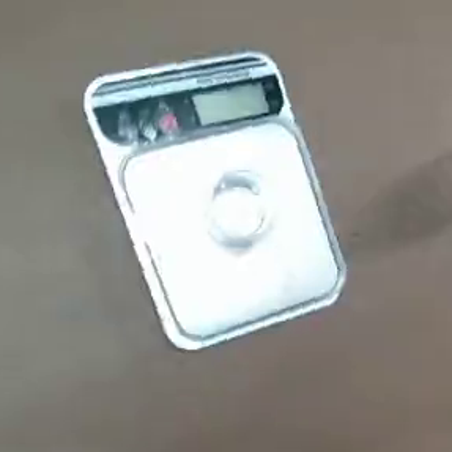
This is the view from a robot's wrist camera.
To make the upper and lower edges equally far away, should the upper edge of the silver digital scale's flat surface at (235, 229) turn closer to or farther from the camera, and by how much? turn it 6° closer to the camera
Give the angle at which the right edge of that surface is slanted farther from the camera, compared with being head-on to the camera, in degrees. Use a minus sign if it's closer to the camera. 7
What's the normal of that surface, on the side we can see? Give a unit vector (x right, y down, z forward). [0.11, -0.11, -0.99]
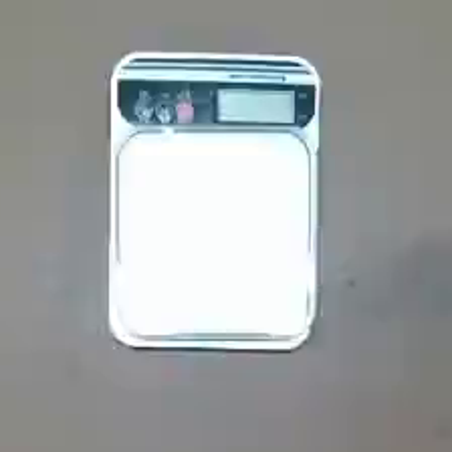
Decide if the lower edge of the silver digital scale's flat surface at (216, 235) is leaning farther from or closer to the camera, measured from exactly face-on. closer
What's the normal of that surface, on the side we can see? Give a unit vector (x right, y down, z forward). [-0.01, -0.18, -0.98]
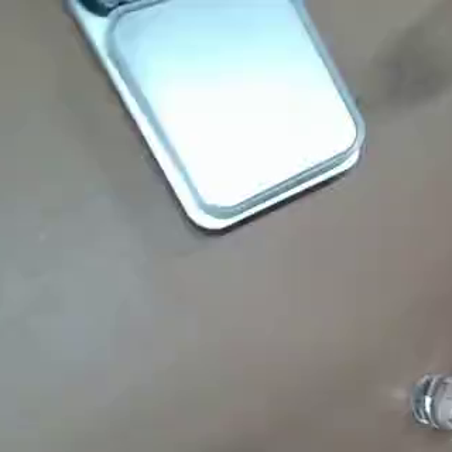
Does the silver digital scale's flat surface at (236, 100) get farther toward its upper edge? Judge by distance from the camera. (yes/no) yes
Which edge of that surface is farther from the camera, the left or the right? right
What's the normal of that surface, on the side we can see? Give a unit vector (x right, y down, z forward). [0.15, -0.20, -0.97]
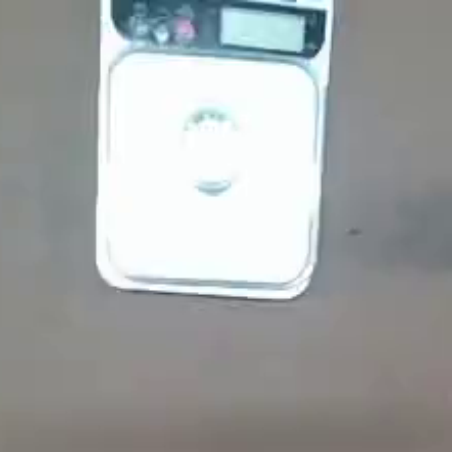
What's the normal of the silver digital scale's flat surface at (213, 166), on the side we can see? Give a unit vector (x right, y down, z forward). [-0.01, -0.06, -1.00]
